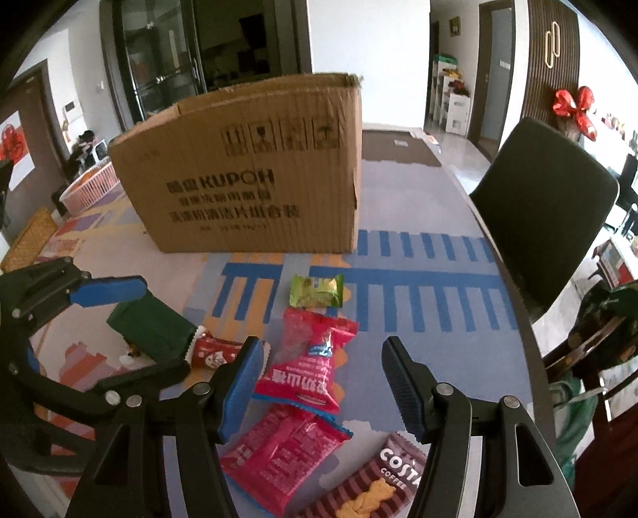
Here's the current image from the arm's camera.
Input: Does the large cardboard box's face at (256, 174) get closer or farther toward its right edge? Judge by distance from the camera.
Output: Closer.
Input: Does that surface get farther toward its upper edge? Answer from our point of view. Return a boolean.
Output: False
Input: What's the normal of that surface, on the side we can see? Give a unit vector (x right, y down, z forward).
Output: x=-0.10, y=0.75, z=-0.65
